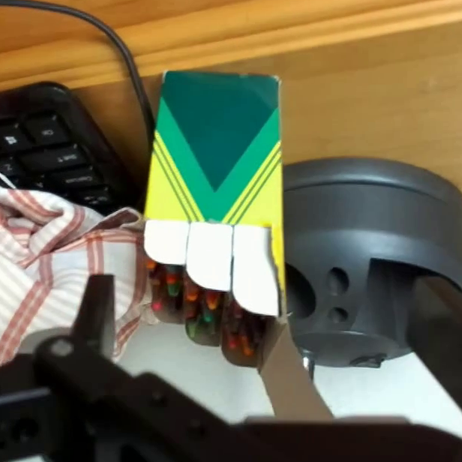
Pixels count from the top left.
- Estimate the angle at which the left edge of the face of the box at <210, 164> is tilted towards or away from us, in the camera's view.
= 2° towards
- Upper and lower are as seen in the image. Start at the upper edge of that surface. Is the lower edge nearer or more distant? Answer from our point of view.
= Nearer
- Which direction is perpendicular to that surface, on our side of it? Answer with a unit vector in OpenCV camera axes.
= (0.06, -0.48, -0.88)
